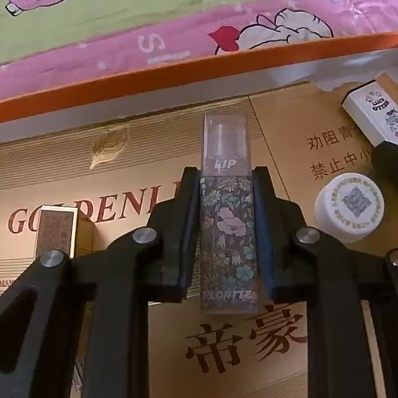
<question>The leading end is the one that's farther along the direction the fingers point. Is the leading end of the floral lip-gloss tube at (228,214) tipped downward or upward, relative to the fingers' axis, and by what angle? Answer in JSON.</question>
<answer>{"direction": "up", "degrees": 37}</answer>
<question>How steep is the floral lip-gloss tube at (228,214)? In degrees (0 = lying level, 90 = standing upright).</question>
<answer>3 deg</answer>
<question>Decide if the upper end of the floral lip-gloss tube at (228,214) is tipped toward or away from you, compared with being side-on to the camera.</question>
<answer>away</answer>
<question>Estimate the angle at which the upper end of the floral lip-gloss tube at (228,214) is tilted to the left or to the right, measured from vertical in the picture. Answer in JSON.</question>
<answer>{"direction": "left", "degrees": 1}</answer>
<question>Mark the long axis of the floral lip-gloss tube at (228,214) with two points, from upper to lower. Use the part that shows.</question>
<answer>(227,113) and (229,314)</answer>
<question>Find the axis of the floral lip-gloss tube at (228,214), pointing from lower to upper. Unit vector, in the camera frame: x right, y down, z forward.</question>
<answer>(0.03, -0.95, 0.31)</answer>
